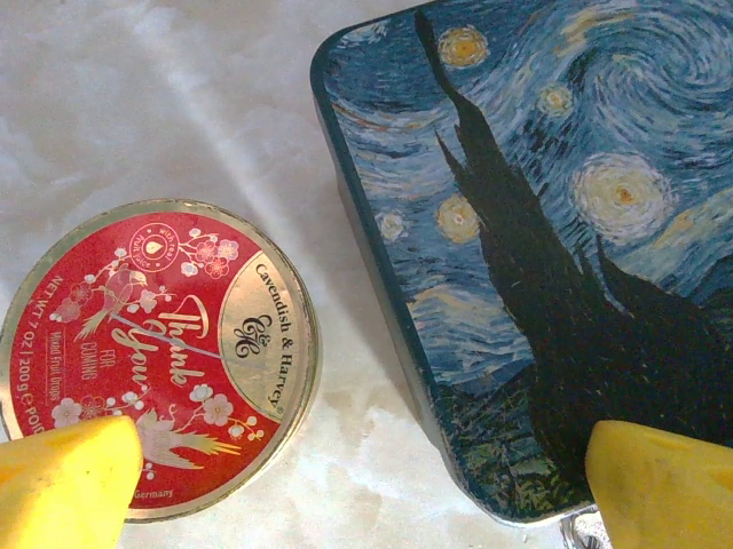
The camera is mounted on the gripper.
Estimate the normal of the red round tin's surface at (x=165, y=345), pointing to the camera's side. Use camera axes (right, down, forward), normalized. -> x=0.00, y=-0.23, z=-0.97
